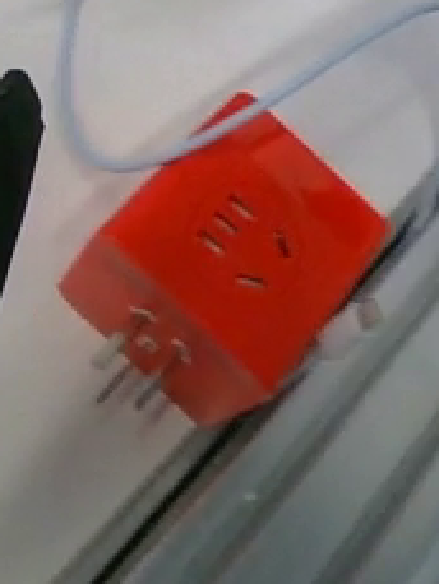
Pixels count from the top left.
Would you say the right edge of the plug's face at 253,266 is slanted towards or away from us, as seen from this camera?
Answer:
Away
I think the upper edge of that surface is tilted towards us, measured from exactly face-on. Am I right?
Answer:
No
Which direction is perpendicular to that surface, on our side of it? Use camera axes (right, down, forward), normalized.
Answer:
(0.31, -0.22, -0.92)
